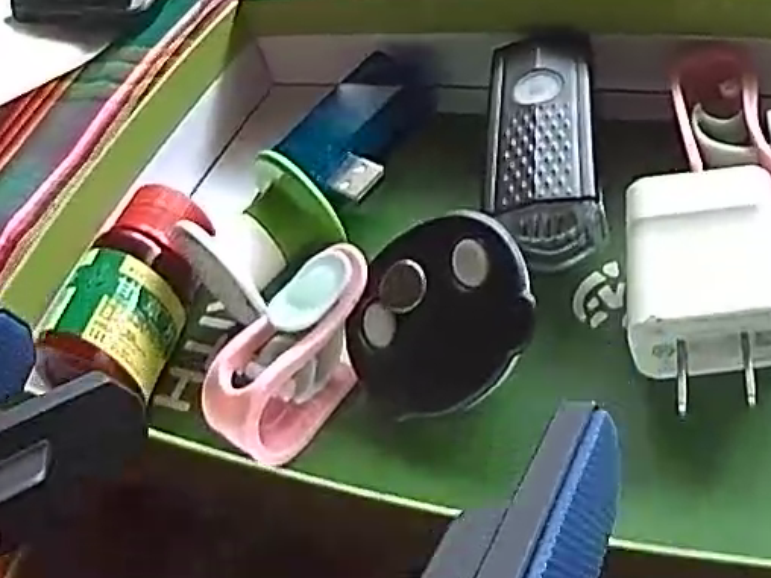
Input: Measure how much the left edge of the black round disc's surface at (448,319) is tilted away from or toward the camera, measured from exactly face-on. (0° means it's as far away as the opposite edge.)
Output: 31 degrees away from the camera
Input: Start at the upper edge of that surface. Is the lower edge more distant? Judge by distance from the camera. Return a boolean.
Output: false
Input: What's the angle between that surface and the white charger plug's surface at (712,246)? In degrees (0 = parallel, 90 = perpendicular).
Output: 28 degrees
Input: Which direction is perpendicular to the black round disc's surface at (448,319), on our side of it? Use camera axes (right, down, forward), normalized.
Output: x=-0.57, y=-0.18, z=-0.80
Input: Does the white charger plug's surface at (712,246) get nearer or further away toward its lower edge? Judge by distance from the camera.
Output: nearer
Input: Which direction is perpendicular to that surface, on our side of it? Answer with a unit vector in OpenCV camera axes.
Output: x=-0.34, y=-0.61, z=-0.72
